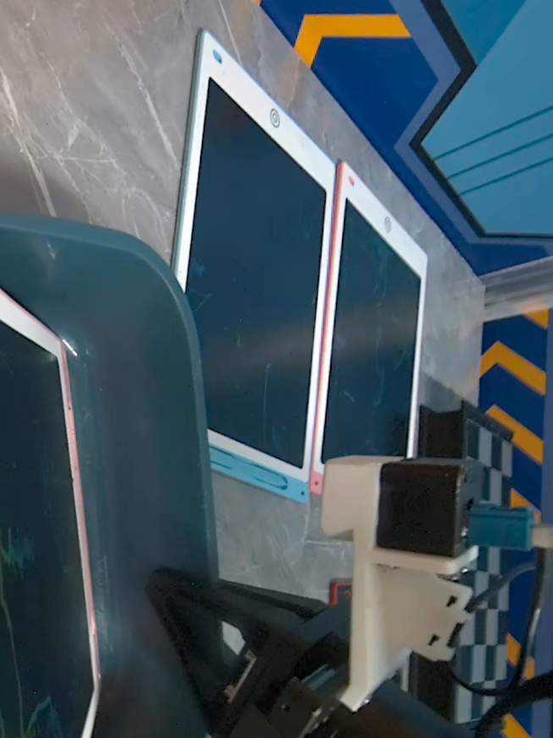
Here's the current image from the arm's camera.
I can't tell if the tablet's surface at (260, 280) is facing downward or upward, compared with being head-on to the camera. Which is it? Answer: Up
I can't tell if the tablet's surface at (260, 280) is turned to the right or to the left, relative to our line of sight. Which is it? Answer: Right
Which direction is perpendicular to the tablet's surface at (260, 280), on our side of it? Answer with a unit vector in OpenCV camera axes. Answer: [0.86, -0.14, -0.49]
